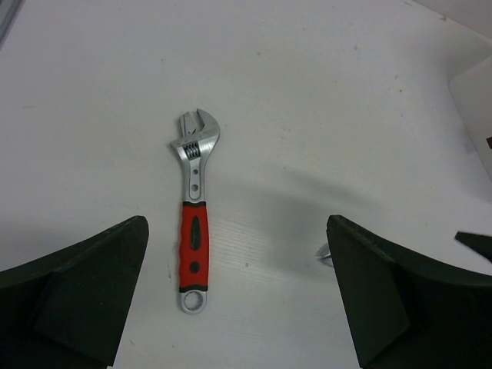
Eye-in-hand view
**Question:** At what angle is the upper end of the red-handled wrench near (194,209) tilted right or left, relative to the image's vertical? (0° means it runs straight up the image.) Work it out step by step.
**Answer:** Ends: upper (194,109); lower (194,313)
Result: 0°.

